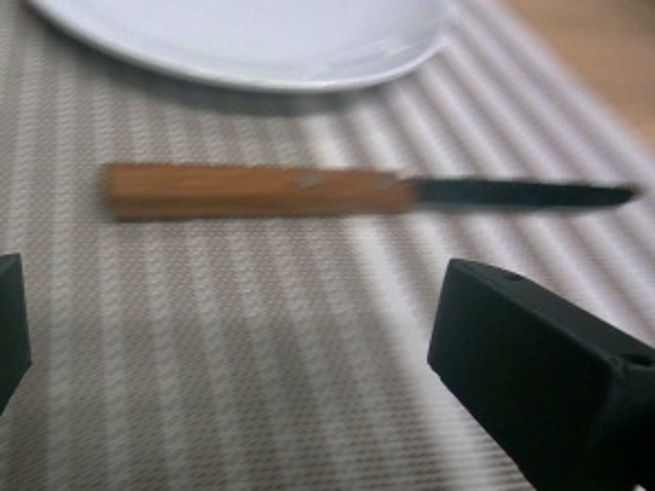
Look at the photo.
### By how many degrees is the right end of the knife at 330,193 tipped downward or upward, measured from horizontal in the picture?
0 degrees

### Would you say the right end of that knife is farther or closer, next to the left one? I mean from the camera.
farther

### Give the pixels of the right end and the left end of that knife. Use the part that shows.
638,195 and 100,191

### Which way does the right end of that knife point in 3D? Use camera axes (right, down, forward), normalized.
[0.87, -0.01, 0.50]

